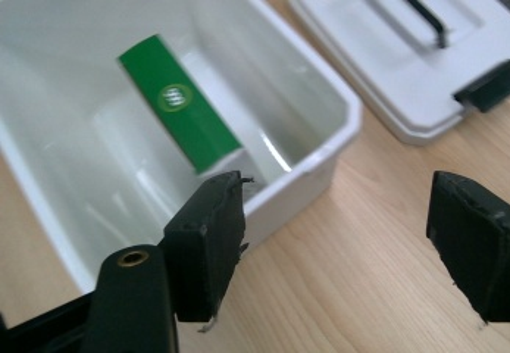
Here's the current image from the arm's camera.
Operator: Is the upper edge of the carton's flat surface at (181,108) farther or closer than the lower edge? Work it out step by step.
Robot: Normal (right, down, forward): (-0.20, -0.31, -0.93)
Result: farther
